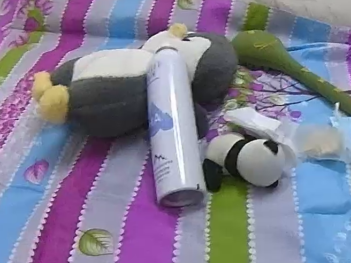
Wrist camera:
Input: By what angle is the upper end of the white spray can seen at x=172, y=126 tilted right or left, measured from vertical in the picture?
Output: Left by 4 deg
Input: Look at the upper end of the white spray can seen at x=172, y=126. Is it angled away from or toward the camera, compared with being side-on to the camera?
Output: Away from the camera
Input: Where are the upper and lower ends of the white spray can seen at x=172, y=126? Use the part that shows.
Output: x=168, y=46 and x=180, y=206
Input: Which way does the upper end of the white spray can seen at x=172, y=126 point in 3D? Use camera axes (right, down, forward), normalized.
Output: [-0.08, -0.85, 0.52]
